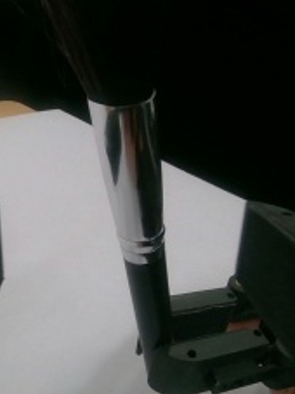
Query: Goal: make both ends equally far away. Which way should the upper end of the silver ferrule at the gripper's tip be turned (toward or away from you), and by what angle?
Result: Turn it 39° away from me.
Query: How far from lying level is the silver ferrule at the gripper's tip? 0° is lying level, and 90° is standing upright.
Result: 64°.
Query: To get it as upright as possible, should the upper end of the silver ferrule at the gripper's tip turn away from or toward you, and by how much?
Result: Turn it 15° away from me.
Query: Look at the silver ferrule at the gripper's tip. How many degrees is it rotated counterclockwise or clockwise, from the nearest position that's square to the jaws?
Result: 13° CCW.
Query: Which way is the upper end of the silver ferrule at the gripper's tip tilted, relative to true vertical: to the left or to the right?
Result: Left.
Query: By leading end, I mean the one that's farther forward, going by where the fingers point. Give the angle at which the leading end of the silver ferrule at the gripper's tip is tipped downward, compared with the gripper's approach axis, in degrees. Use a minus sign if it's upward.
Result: 68
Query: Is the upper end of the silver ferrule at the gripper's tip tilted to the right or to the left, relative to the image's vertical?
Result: Left.
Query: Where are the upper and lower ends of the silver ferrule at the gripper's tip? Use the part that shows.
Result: (119, 95) and (146, 263)
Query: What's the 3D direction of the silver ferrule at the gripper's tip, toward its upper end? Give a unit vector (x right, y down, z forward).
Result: (-0.10, -0.76, -0.64)
